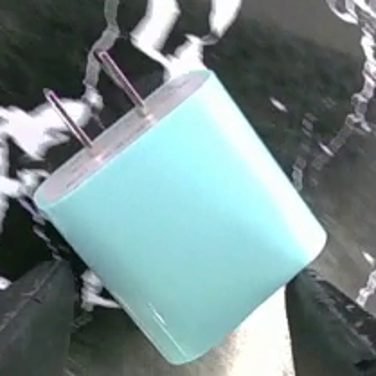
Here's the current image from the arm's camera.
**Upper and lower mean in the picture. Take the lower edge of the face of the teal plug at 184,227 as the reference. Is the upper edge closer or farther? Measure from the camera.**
closer

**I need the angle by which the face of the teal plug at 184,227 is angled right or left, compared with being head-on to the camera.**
9° right

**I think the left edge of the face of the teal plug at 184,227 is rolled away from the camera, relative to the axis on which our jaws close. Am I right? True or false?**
false

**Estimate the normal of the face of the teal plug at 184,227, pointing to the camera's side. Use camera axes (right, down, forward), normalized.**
x=0.15, y=0.25, z=-0.96

